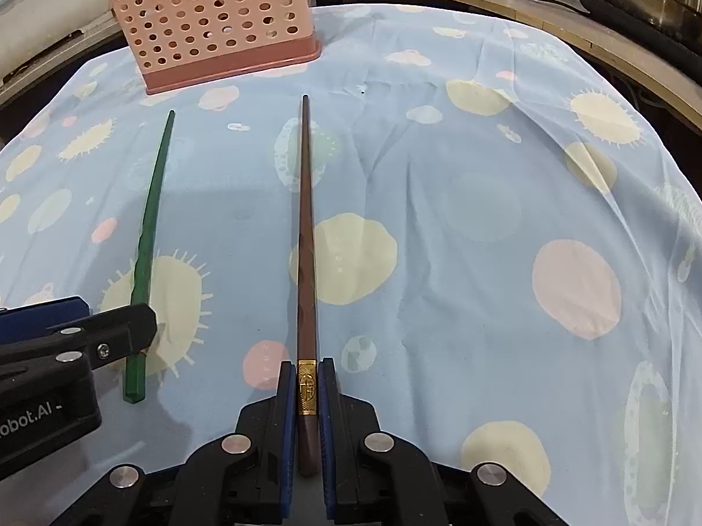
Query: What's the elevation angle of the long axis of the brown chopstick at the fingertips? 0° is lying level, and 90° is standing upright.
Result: 3°
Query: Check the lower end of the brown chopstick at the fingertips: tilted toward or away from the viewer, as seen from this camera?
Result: toward
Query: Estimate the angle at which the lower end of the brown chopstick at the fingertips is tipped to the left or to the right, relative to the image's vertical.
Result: 1° right
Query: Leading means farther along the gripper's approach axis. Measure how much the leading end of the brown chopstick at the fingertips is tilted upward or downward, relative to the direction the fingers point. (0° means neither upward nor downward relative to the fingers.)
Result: 39° up
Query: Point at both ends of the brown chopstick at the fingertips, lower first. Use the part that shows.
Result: (309, 477) and (304, 95)
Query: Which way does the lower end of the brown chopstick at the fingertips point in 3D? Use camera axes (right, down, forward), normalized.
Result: x=0.08, y=0.77, z=-0.63
